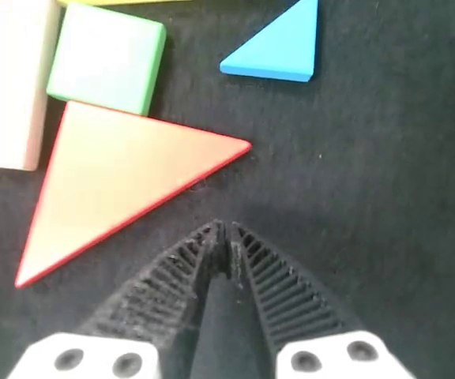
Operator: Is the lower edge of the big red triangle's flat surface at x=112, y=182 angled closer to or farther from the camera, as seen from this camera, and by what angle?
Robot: Closer by 3 degrees.
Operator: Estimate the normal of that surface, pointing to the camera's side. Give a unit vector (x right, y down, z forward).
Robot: [-0.01, -0.04, -1.00]
